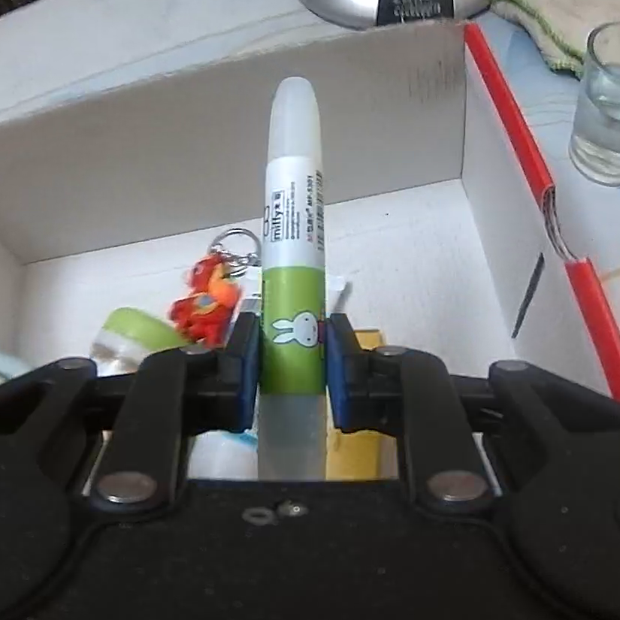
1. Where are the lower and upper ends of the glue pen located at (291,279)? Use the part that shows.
(289,479) and (294,77)
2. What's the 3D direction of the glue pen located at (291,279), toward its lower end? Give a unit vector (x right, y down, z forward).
[0.00, 0.97, -0.25]
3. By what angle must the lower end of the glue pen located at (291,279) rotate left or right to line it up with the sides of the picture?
Turn it right by 1°
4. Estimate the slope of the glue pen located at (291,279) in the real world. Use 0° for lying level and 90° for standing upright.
10°
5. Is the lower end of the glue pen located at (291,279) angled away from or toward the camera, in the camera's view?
Toward the camera
